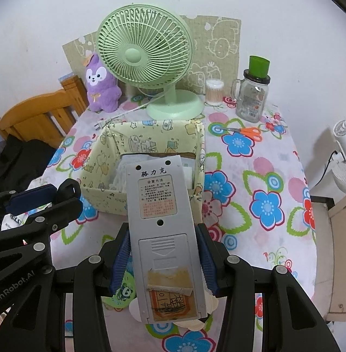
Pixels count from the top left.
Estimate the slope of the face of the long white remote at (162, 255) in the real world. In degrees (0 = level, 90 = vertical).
7 deg.
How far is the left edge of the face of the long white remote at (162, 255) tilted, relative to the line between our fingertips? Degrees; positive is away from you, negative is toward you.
4
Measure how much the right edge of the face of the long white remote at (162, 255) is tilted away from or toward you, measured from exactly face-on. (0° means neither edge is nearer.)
4 deg toward.
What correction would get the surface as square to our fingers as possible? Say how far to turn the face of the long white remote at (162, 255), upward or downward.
Turn it 40 deg down.
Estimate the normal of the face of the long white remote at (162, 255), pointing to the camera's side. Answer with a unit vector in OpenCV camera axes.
(-0.02, -0.47, -0.88)
